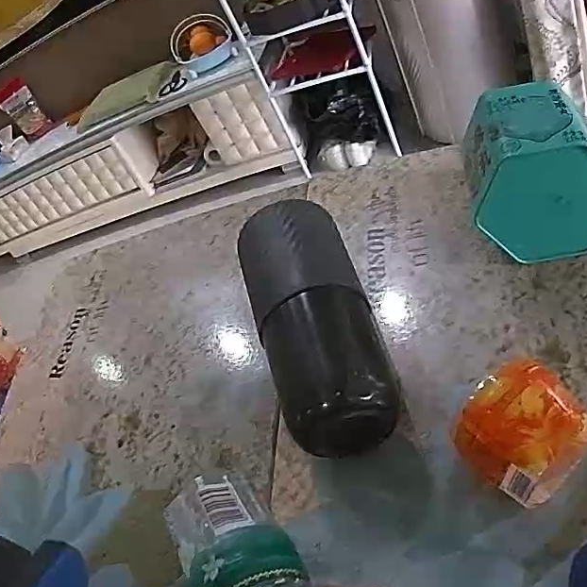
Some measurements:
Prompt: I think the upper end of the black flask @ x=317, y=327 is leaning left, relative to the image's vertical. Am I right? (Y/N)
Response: Y

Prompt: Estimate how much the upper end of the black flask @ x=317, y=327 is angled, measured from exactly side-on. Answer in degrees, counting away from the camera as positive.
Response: 37

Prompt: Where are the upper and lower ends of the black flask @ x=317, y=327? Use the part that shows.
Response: x=283, y=200 and x=351, y=455

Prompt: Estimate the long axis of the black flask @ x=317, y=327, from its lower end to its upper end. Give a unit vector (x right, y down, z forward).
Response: x=-0.19, y=-0.76, z=0.62

